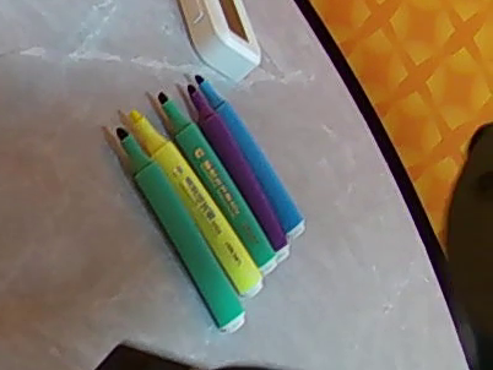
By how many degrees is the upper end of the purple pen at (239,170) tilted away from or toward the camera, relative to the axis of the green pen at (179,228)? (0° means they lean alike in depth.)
away by 8°

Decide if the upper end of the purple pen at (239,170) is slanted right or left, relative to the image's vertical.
left

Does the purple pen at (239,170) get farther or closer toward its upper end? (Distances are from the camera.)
farther

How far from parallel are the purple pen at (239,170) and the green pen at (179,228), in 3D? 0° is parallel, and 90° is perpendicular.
8°

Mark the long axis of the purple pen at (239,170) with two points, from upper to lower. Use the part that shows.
(187,86) and (287,255)

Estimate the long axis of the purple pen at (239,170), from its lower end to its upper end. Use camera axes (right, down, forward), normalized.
[-0.55, -0.82, 0.15]

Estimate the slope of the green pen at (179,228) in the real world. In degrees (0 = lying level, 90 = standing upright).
1°

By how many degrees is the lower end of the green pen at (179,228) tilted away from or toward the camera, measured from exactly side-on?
toward by 2°

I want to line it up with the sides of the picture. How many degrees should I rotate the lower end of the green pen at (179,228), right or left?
turn it left by 31°

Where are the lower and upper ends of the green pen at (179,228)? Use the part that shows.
(236,328) and (117,128)

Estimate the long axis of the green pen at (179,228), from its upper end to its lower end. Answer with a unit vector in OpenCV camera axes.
[0.57, 0.82, -0.02]

